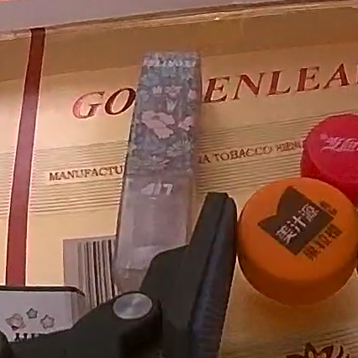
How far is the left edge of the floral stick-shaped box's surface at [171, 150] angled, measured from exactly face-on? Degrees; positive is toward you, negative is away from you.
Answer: -4
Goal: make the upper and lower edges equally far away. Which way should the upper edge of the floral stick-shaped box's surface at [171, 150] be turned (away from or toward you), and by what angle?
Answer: turn it toward me by 37 degrees
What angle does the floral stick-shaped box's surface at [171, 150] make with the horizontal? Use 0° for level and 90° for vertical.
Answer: 3 degrees
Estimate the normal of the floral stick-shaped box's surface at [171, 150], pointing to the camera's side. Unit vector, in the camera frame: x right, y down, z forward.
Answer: (-0.04, -0.56, -0.83)
